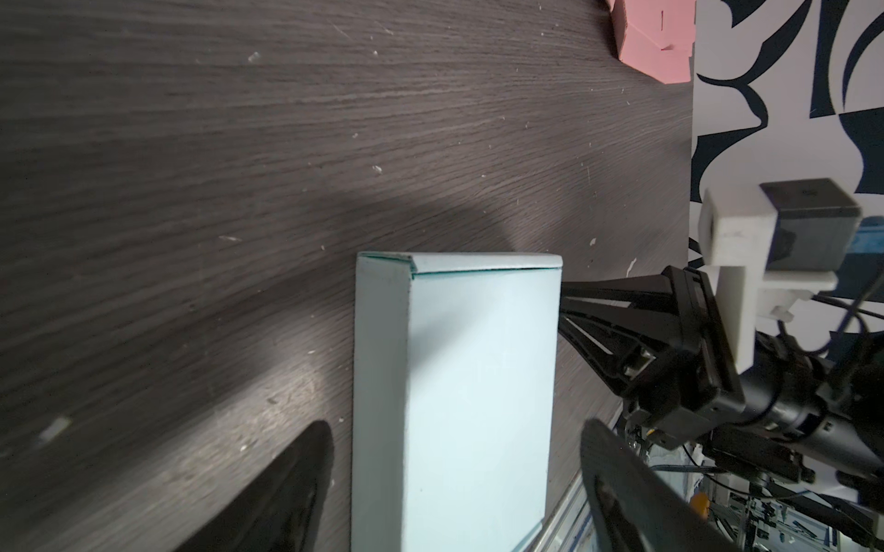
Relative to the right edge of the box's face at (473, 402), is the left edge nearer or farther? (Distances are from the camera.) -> Nearer.
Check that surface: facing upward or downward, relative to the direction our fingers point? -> Up.
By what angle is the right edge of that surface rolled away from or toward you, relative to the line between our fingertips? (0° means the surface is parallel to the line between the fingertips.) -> Away by 41 deg.
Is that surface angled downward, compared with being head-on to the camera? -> Yes.
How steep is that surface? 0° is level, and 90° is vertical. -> 1 deg.
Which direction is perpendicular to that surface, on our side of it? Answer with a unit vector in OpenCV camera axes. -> (0.64, 0.12, -0.76)
